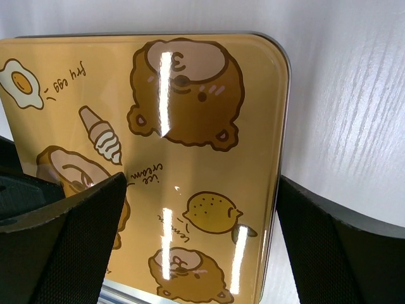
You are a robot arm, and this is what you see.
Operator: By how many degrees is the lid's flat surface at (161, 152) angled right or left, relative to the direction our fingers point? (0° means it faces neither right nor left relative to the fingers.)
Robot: 21 deg left
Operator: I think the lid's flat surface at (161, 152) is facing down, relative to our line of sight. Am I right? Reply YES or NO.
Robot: YES
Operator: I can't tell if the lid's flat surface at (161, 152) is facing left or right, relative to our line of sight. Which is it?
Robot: Left
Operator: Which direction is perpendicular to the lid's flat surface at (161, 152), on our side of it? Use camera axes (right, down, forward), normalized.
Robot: [-0.32, 0.34, -0.88]
